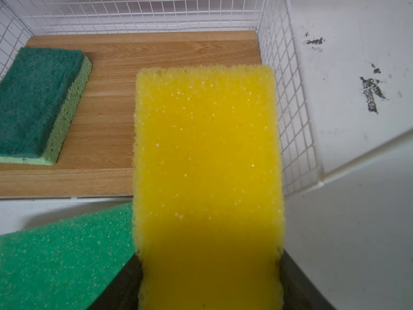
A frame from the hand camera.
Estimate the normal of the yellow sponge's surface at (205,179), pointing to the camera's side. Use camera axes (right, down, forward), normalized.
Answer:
(-0.04, -0.08, -1.00)
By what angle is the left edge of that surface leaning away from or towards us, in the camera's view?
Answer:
3° away from us
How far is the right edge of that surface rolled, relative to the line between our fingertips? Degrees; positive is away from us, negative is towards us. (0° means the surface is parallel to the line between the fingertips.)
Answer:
-2
